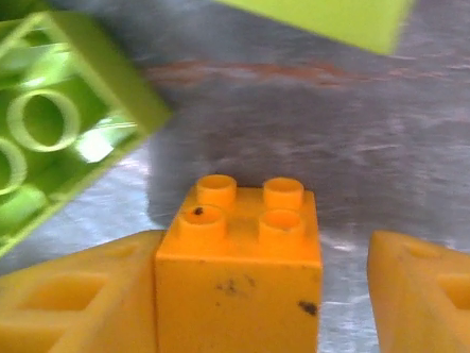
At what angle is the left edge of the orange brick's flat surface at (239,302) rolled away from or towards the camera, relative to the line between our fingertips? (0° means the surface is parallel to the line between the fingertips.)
3° away.

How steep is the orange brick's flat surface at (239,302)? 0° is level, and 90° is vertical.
1°.

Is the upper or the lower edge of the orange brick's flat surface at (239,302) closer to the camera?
Upper.

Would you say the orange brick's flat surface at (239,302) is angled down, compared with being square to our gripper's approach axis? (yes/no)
No.

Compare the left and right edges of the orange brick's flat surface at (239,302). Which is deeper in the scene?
Left.

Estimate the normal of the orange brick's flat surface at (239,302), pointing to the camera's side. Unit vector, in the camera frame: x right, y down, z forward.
[-0.13, 0.37, -0.92]

